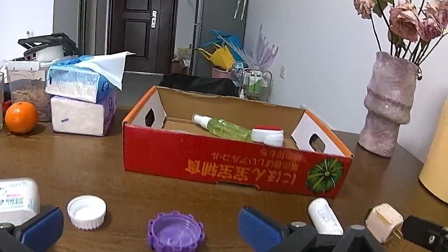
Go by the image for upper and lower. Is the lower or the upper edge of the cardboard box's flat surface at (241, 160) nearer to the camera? Upper.
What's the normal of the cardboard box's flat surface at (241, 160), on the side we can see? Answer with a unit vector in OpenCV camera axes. [0.05, 0.39, -0.92]
